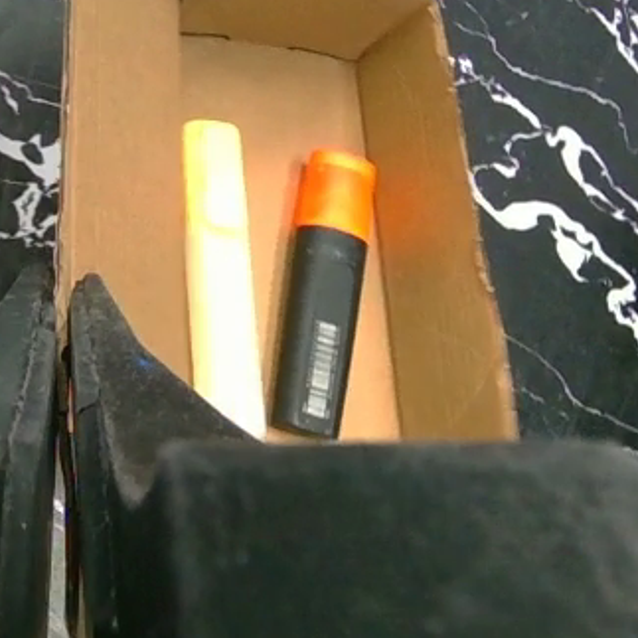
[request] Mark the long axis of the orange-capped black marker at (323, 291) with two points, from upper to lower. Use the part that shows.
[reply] (340, 152) and (305, 434)
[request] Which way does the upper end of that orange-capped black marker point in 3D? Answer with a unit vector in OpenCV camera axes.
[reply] [0.13, -0.95, 0.27]
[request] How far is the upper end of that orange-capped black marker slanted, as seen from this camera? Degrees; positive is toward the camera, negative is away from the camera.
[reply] -18
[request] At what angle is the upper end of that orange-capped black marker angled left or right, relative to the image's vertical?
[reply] 7 deg right
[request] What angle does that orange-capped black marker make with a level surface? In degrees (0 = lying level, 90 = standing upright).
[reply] 1 deg
